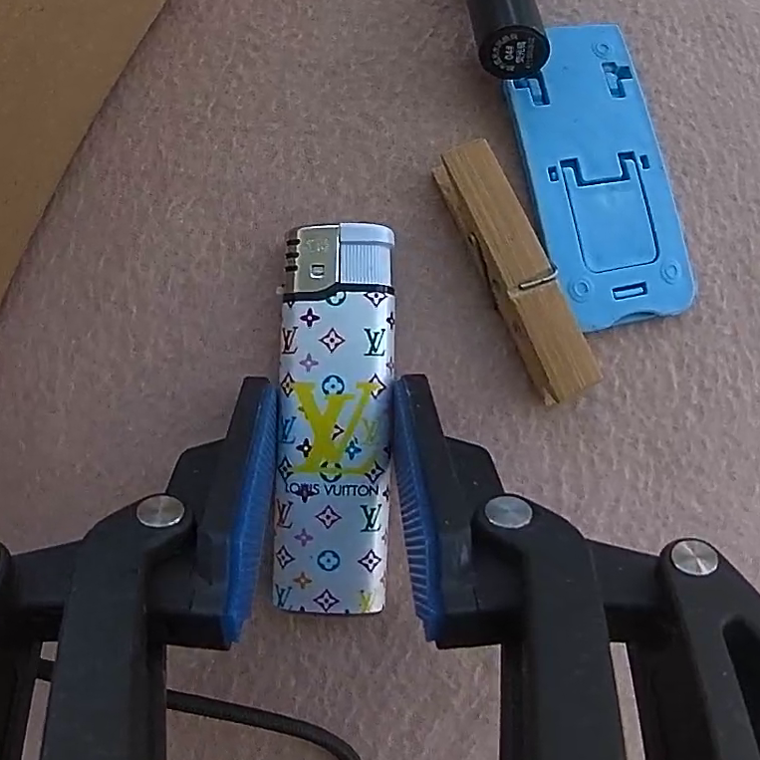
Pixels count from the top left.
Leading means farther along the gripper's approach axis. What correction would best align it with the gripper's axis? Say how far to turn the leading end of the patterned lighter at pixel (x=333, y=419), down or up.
Turn it down by 62°

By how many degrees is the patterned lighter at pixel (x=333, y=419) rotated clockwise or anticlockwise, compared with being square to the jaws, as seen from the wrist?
Clockwise by 1°

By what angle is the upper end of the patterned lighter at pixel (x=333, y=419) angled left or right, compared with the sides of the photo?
Right by 1°

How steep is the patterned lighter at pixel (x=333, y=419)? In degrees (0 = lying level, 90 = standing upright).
4°

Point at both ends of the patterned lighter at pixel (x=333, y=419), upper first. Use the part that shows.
(x=338, y=223) and (x=328, y=614)

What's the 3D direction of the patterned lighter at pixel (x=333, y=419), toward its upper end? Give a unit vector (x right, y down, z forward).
[0.02, -1.00, 0.00]

